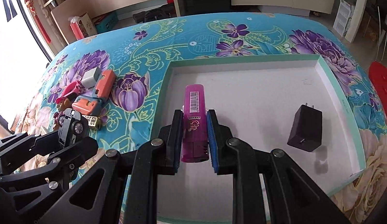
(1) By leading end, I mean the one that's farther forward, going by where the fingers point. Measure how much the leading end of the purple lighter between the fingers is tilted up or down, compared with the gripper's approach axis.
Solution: up by 29 deg
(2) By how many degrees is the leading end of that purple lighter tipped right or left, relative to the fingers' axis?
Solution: 0 deg
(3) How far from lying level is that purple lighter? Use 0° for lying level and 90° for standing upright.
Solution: 4 deg
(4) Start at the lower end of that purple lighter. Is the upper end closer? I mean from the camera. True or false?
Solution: false
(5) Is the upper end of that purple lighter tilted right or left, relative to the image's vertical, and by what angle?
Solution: left by 1 deg
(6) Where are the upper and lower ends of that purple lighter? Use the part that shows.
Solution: column 194, row 84 and column 195, row 162
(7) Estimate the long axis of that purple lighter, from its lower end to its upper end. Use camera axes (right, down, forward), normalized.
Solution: (-0.01, -0.85, 0.53)
